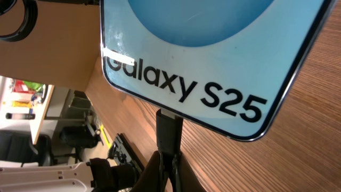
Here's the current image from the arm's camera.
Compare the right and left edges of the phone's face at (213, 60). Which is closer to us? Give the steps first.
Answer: Normal (right, down, forward): [-0.46, 0.34, -0.82]
Result: The right edge
